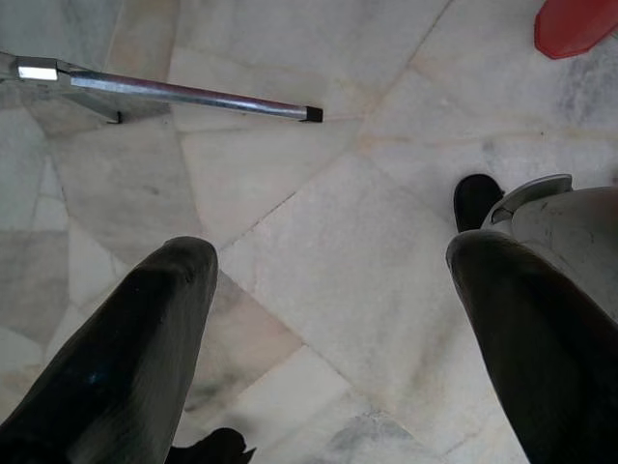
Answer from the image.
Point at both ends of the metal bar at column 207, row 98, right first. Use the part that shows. column 322, row 115 and column 70, row 77
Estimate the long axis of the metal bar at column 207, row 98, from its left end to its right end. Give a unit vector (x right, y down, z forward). x=0.75, y=-0.08, z=0.65
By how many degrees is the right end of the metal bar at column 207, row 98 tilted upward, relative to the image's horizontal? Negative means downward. -9
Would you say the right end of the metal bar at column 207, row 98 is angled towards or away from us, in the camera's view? away
